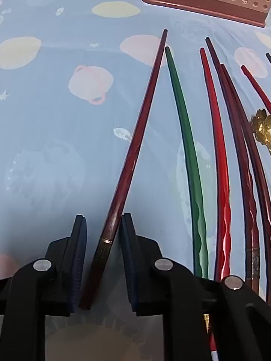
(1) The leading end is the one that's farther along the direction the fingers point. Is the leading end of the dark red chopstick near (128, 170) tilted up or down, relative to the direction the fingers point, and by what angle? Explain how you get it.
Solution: Ends: upper (165, 29); lower (83, 309)
Axis, lower to upper (right, down, forward): (0.25, -0.90, 0.36)
Fingers: (-0.14, -0.34, 0.93)
Result: up by 50 degrees
